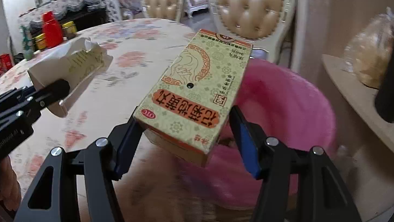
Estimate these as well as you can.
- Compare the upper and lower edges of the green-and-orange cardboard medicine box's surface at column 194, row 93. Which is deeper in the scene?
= upper
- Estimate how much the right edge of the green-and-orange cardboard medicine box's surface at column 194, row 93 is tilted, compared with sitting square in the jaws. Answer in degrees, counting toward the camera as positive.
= 2
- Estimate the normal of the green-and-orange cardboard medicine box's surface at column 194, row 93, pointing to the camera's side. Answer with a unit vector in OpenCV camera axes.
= [0.01, -0.45, -0.89]
